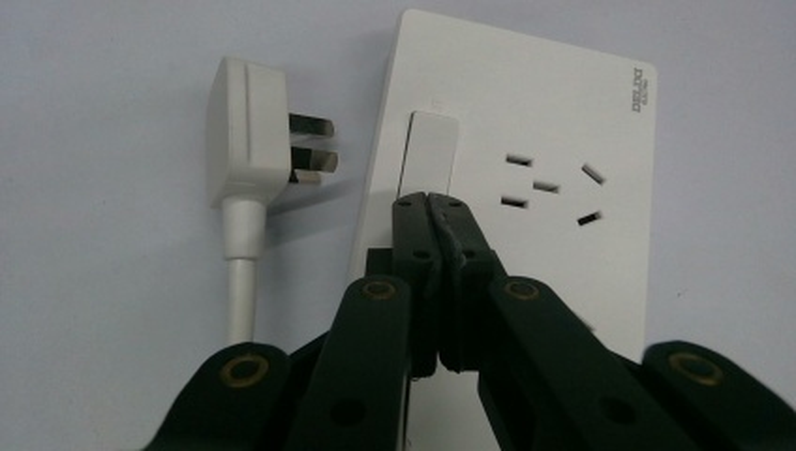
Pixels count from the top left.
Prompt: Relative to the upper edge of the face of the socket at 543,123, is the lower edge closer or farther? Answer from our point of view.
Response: Closer

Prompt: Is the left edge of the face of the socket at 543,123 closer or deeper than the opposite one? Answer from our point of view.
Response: Closer

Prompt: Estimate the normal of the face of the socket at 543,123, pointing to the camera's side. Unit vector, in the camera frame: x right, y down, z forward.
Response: [0.11, -0.16, -0.98]

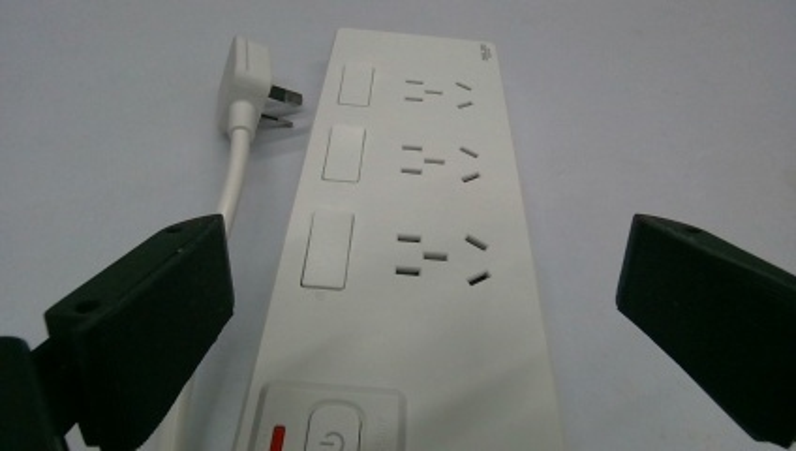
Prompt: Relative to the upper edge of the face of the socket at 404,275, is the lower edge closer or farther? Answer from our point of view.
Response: Closer

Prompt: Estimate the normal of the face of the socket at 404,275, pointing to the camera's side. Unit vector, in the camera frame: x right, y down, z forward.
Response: [0.09, -0.58, -0.81]

